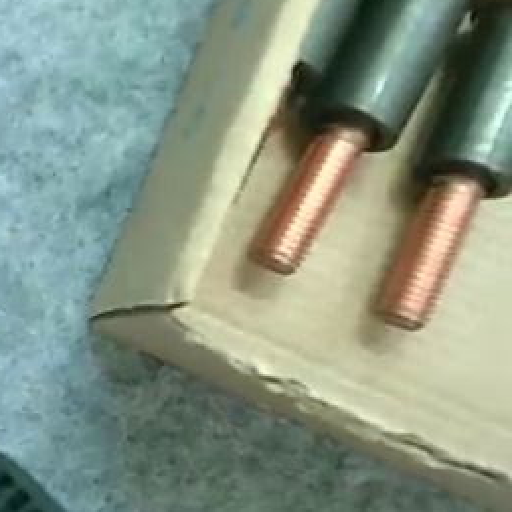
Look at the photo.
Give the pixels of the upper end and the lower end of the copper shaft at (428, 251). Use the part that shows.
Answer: (459, 174) and (397, 326)
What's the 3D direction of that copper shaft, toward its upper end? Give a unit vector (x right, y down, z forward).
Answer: [0.35, -0.92, 0.18]
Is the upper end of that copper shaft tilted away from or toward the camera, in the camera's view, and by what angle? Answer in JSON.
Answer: {"direction": "away", "degrees": 14}
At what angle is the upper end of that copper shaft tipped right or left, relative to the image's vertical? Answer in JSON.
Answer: {"direction": "right", "degrees": 22}
